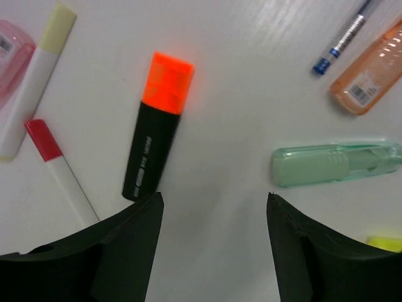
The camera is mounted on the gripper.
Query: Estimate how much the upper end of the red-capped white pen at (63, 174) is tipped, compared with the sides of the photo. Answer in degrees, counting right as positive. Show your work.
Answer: Ends: upper (33, 119); lower (91, 225)
Result: -29
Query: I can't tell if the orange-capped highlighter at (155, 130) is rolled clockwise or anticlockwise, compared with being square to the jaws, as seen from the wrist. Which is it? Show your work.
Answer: Ends: upper (176, 58); lower (135, 201)
Axis, lower to upper (right, down, forward): [0.32, -0.90, -0.30]
Fingers: [0.05, -0.73, 0.69]
Result: clockwise
